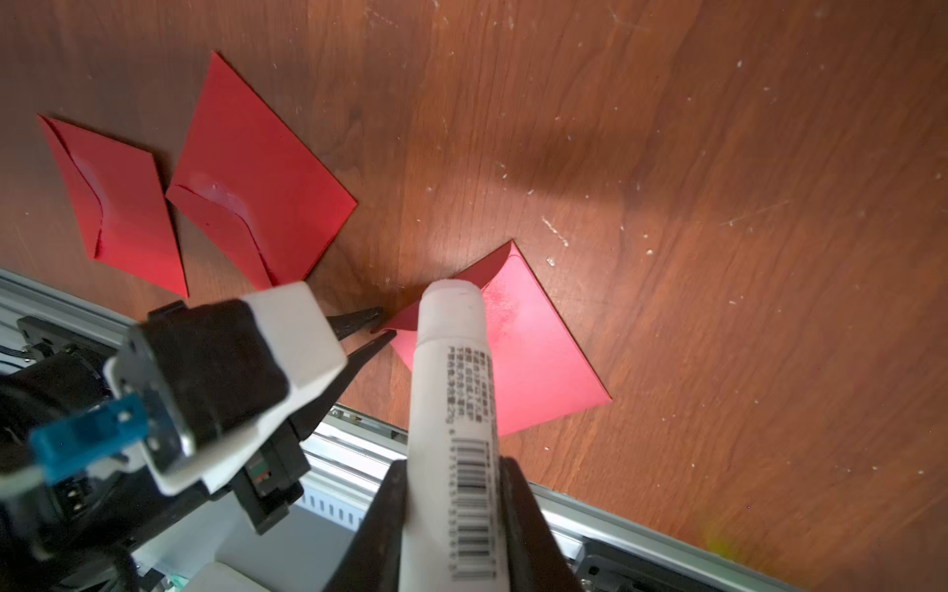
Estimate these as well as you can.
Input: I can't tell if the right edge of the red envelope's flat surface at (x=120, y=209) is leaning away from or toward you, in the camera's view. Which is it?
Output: Toward me
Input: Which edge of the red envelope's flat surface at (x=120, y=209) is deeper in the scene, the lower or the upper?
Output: The lower edge
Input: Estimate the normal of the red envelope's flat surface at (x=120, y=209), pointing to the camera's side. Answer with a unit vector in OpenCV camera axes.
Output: [-0.24, 0.43, -0.87]
